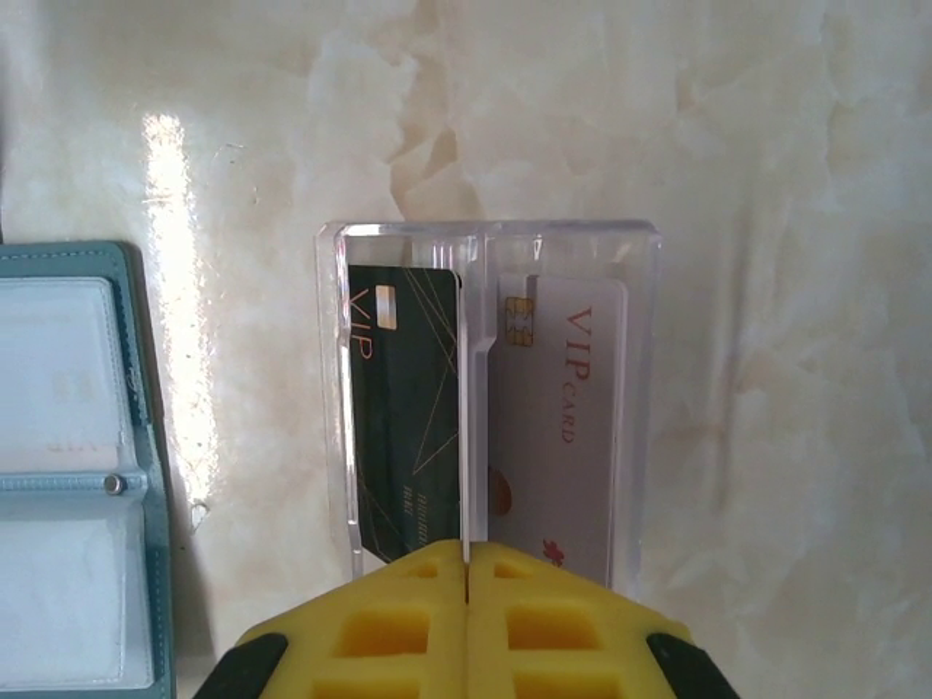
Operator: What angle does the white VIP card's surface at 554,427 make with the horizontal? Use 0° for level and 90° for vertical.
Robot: 43°
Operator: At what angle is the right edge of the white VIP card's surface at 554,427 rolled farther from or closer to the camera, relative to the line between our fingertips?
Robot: closer to the camera by 45°
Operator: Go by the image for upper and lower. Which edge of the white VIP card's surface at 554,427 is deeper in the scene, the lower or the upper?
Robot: the lower edge
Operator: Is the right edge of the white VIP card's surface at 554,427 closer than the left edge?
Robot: yes
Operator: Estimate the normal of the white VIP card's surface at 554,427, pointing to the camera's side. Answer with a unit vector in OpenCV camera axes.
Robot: x=-0.70, y=0.14, z=-0.70
